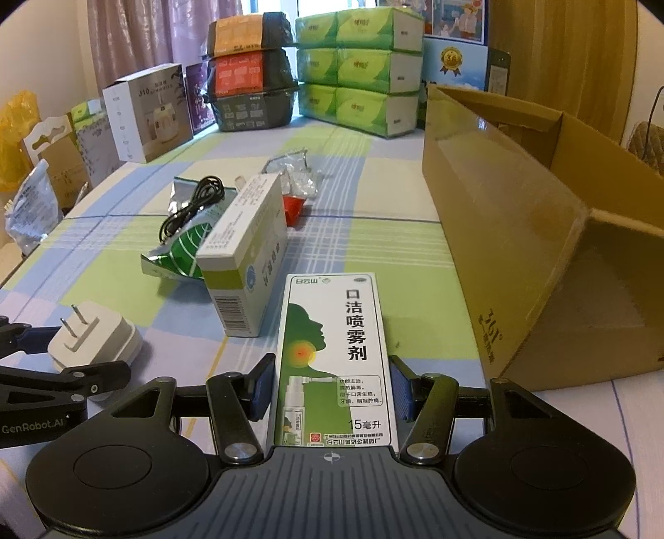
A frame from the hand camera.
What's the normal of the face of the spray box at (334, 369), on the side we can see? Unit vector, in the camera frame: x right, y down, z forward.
(-0.02, -0.76, -0.64)
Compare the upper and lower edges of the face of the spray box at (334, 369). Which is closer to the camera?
The lower edge.
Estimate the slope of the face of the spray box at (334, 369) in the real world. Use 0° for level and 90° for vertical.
1°.
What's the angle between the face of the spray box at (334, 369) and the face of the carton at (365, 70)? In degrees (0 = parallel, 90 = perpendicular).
89°.
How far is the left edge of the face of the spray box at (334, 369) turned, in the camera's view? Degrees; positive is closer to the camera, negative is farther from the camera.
-1
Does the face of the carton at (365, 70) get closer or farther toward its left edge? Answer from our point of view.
Farther.
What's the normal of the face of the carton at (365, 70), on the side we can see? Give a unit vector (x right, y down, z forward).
(-0.75, 0.42, -0.50)
